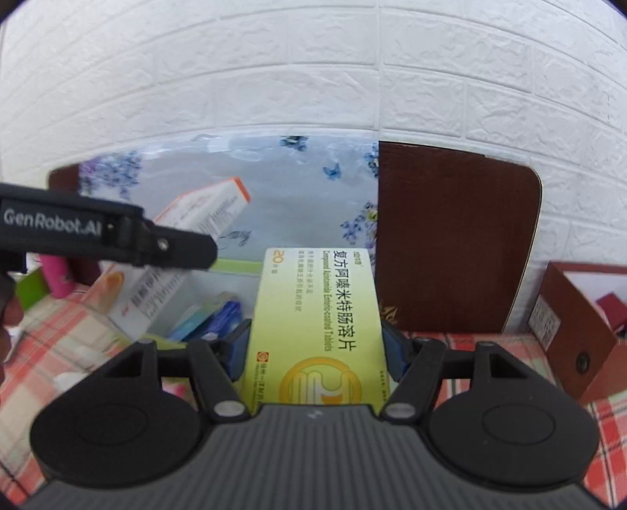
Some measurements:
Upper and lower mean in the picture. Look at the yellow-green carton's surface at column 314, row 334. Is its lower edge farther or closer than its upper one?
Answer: Closer.
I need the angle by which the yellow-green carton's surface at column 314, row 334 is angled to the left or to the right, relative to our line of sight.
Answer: To the left by 1°.
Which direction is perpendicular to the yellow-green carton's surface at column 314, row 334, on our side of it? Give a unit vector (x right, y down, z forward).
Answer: x=-0.02, y=-0.72, z=-0.69
